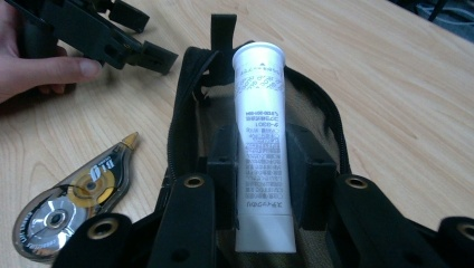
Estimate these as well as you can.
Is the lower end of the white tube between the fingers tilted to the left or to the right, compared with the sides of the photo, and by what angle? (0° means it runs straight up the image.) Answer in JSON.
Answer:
{"direction": "right", "degrees": 1}
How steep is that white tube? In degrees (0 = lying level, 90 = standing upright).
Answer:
15°
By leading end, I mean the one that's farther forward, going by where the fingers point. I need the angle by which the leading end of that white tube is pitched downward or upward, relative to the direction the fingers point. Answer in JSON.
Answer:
{"direction": "up", "degrees": 52}
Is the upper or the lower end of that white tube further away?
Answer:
Upper
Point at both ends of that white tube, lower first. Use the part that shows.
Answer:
(265, 252) and (262, 42)
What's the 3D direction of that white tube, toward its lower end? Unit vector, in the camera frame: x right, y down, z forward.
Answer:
(-0.02, 0.94, -0.34)
